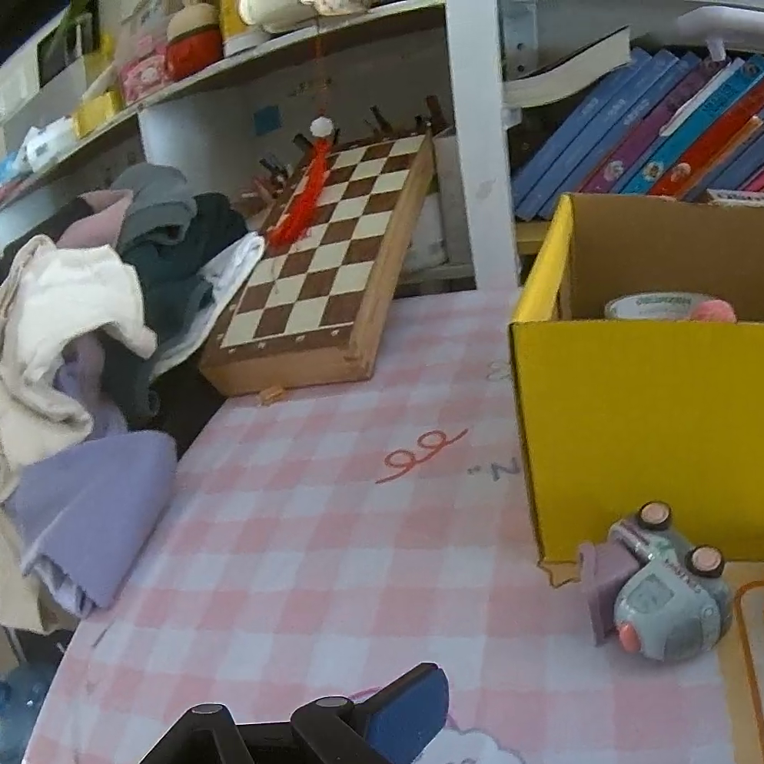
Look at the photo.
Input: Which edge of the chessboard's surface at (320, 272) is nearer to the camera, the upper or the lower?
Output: the lower edge
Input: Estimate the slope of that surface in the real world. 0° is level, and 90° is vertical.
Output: 25°
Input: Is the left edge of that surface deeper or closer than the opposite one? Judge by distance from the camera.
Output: deeper
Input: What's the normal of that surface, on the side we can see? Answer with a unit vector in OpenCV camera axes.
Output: [-0.36, -0.55, -0.75]
